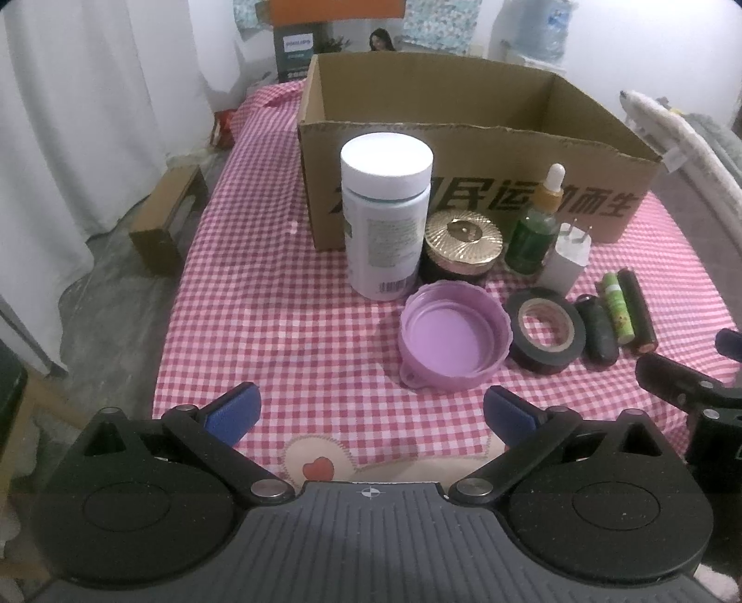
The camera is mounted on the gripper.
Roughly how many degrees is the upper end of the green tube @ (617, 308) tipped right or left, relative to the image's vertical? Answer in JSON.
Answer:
{"direction": "left", "degrees": 17}
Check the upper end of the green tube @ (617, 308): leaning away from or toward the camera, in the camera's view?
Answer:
Away.
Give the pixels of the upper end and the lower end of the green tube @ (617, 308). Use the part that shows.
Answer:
(606, 273) and (627, 344)
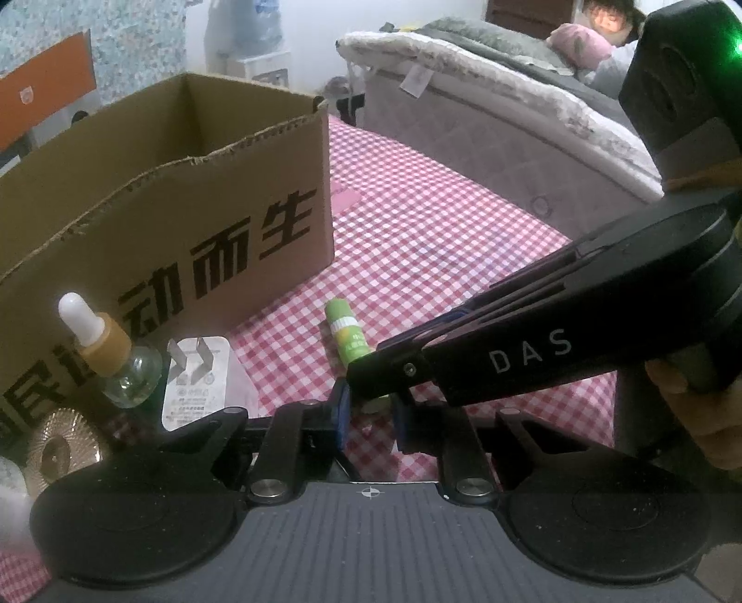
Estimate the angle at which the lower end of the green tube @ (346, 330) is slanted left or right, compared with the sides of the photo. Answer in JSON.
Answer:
{"direction": "right", "degrees": 21}
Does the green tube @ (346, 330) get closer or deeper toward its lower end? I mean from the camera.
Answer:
Closer.
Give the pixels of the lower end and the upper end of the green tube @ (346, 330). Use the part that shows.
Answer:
(358, 363) and (333, 298)
